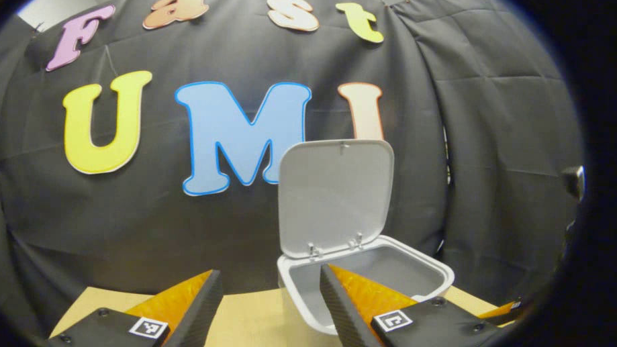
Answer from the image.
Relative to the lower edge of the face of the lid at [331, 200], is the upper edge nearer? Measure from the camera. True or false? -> True
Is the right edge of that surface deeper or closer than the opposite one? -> Deeper
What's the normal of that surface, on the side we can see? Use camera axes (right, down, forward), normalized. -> x=0.40, y=0.15, z=-0.90
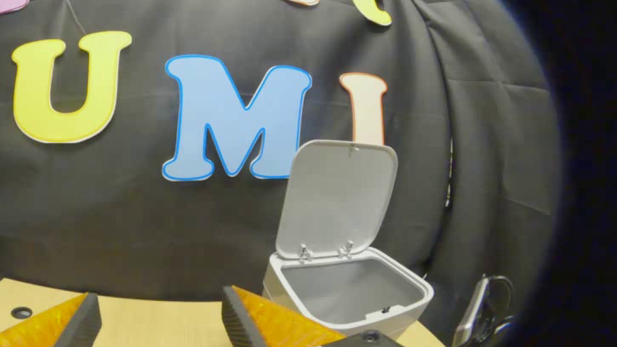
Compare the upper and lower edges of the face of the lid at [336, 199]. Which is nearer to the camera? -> Upper
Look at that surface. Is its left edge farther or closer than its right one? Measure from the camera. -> Closer
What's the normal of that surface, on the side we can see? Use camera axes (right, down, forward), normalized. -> x=0.47, y=0.21, z=-0.86
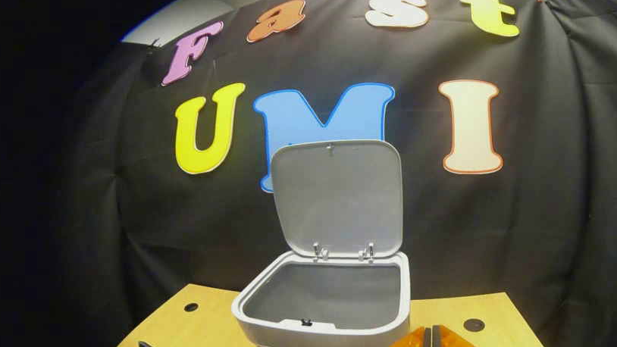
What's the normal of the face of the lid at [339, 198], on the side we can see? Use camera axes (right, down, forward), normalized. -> x=-0.30, y=0.16, z=-0.94
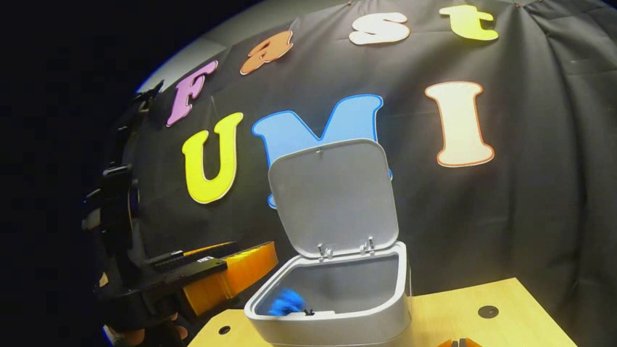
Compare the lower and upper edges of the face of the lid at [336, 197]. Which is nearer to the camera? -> Upper
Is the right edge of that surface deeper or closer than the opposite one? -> Closer
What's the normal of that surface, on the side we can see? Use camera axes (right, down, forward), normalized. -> x=-0.33, y=0.09, z=-0.94
